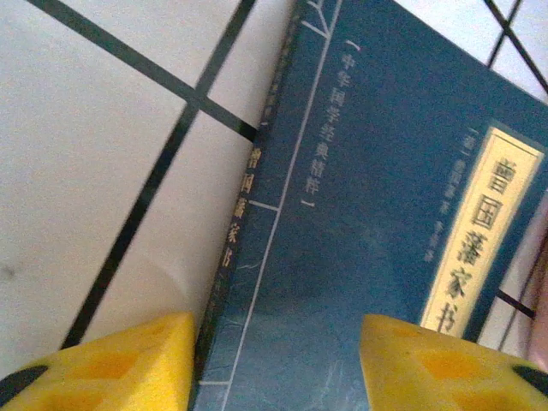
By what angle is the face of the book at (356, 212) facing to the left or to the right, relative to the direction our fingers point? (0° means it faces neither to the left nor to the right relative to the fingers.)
26 degrees right

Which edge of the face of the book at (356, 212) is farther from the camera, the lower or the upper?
lower

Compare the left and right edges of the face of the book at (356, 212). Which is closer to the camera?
left

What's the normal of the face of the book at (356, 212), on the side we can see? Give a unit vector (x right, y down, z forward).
(0.42, 0.14, -0.90)

